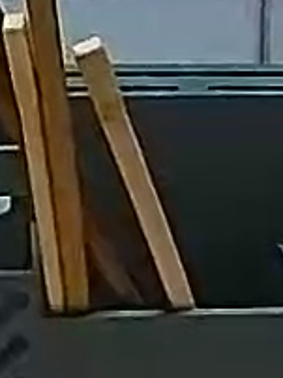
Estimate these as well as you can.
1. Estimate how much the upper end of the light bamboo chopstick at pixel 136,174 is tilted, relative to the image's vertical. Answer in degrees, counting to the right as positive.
-20
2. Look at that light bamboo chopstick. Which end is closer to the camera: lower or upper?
Upper
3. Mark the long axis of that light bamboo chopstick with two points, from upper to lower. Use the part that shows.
84,39 and 184,310
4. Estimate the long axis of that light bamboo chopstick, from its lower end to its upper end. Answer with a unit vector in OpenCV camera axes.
[-0.26, -0.71, -0.66]
